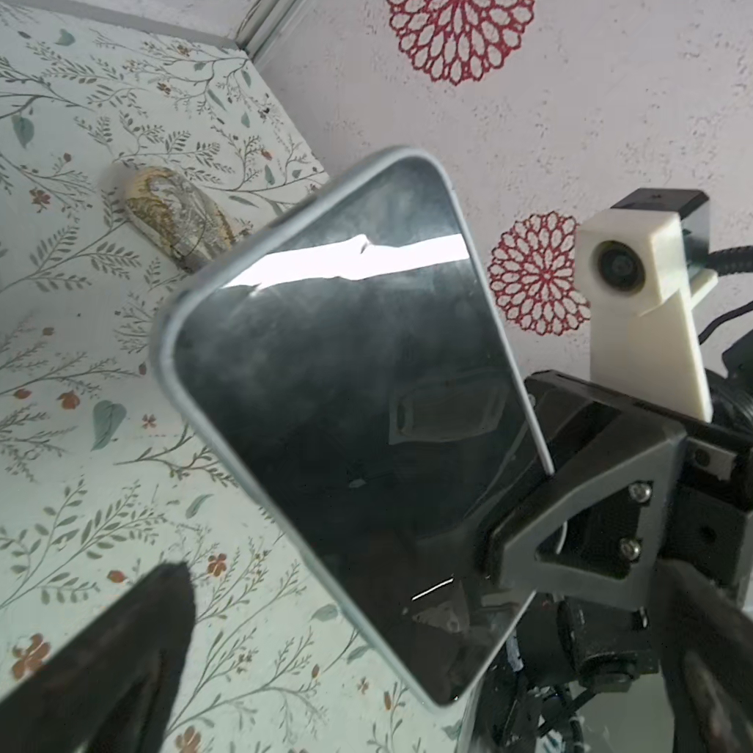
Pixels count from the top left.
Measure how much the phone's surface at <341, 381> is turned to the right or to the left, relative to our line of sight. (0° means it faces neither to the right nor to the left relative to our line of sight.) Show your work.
Normal (right, down, forward): (0.54, 0.28, -0.79)
Result: Right by 31°.
